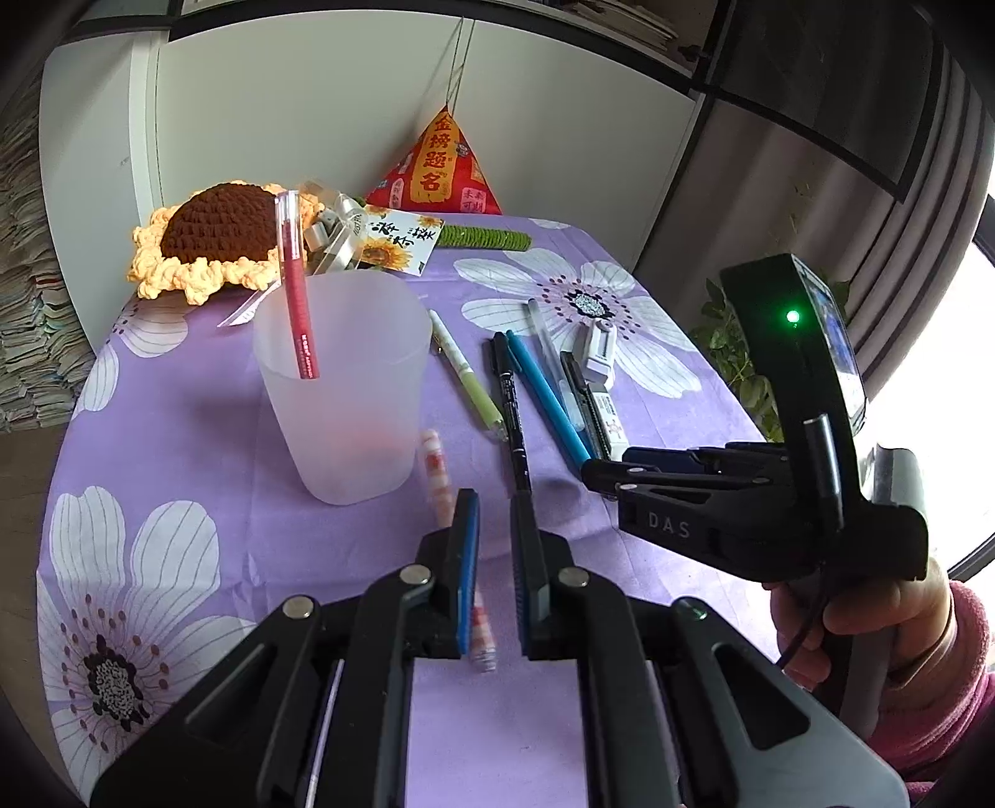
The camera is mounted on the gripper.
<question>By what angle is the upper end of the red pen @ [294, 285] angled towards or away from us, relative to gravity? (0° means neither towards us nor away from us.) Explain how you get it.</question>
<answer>Ends: upper [285, 190]; lower [311, 380]
Axis, lower to upper (right, down, forward): [-0.07, -0.92, -0.38]
Up: [0.22, -0.65, -0.73]
Result: 31 deg away from us</answer>
